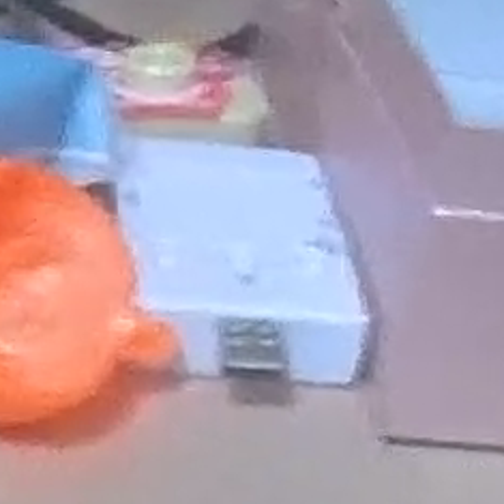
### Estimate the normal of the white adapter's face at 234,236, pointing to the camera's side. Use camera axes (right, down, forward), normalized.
(0.14, -0.87, -0.48)

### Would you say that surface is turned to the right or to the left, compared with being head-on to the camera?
To the right.

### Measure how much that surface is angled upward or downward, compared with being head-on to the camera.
61° upward.

